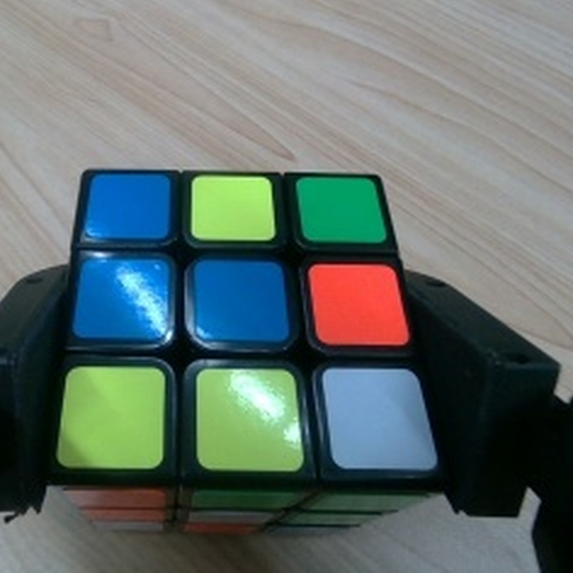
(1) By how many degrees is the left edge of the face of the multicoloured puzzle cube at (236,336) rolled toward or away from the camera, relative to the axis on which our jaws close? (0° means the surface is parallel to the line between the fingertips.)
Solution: 0 degrees
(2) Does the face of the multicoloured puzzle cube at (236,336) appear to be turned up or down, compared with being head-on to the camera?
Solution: up
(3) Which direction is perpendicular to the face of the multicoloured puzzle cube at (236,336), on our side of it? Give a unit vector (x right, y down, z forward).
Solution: [0.18, -0.50, -0.84]
